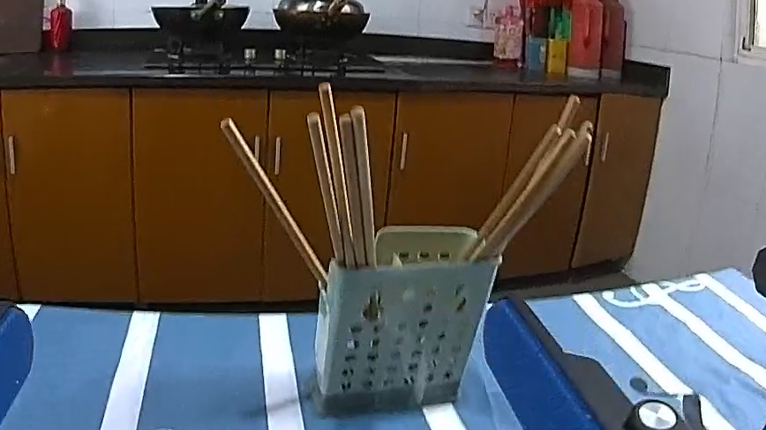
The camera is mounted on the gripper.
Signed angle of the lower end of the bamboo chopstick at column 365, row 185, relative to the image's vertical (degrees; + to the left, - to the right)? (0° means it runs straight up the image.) -5
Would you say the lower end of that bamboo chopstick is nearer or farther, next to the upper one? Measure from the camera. farther
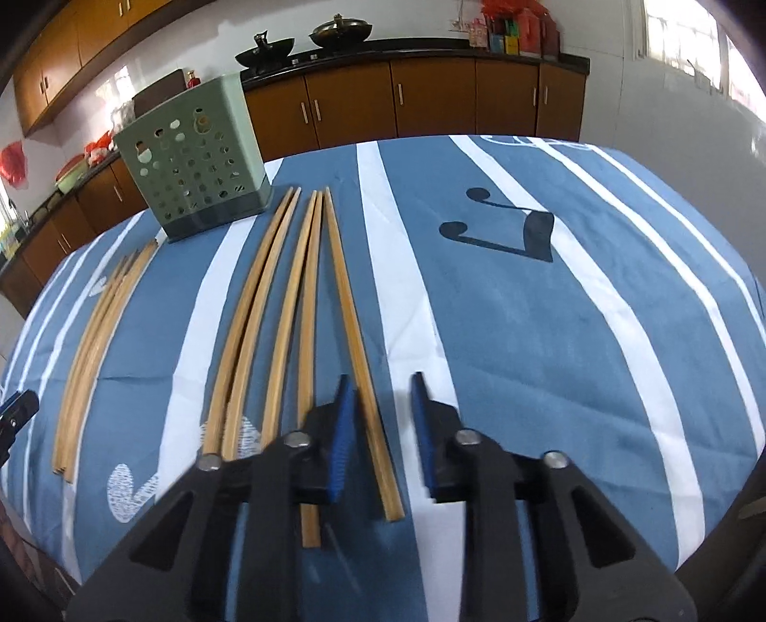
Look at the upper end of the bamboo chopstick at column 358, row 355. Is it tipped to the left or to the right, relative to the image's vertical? to the left
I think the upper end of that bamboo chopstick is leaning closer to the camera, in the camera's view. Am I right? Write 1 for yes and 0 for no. 0
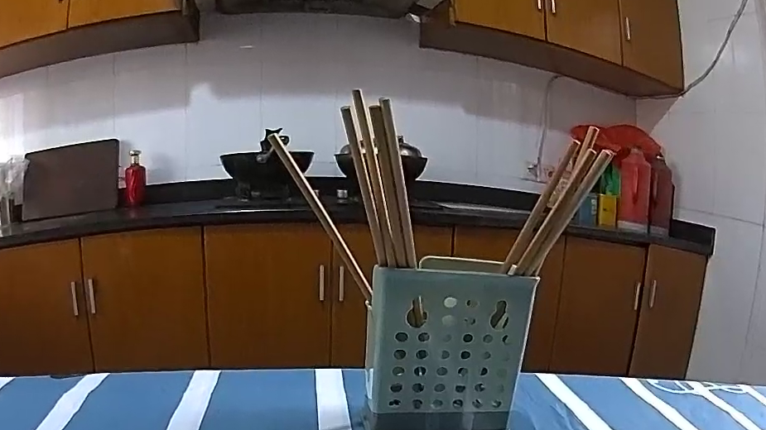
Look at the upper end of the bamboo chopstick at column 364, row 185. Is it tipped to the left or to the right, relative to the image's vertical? to the left
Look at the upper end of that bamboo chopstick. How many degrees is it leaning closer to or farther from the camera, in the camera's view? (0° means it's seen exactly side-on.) 23° closer to the camera
